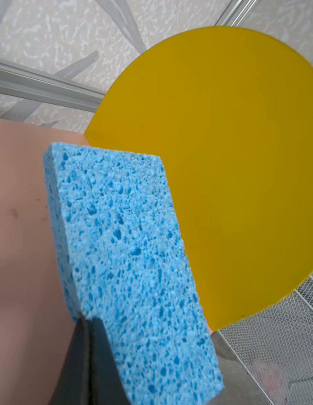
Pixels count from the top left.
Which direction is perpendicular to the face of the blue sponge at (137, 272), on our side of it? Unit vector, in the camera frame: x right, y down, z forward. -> x=0.70, y=-0.22, z=-0.67
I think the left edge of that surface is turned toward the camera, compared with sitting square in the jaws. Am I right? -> Yes
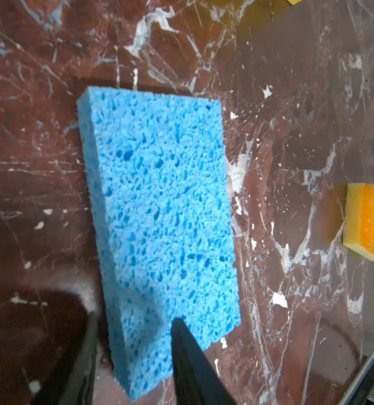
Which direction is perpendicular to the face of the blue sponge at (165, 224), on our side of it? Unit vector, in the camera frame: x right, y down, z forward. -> x=0.69, y=0.01, z=-0.72
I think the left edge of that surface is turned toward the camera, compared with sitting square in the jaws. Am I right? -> Yes
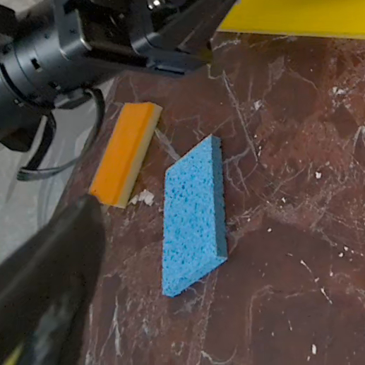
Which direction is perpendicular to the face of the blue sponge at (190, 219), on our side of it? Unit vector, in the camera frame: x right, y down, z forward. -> x=-0.79, y=-0.27, z=-0.56
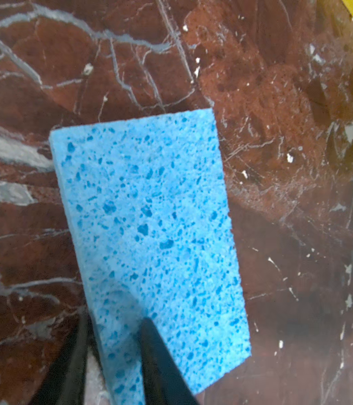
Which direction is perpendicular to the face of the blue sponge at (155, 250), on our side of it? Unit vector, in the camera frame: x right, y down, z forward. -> x=0.60, y=0.03, z=-0.80
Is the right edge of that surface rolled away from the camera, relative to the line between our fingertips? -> Yes
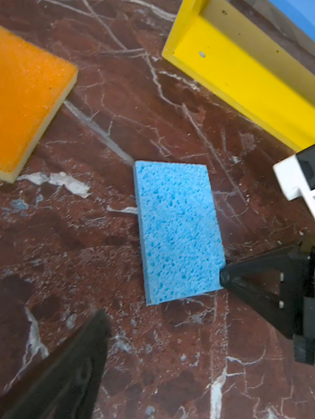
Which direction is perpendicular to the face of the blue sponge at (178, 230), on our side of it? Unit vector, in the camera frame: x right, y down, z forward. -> x=0.28, y=-0.34, z=-0.90
